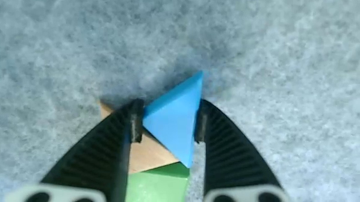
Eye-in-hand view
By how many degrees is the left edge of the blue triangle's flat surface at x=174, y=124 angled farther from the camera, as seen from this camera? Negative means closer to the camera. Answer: 2
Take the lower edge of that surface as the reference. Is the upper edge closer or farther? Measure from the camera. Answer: Closer
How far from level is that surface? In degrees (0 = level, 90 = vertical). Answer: 5 degrees
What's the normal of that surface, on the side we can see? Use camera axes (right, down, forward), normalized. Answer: (-0.01, 0.50, -0.87)
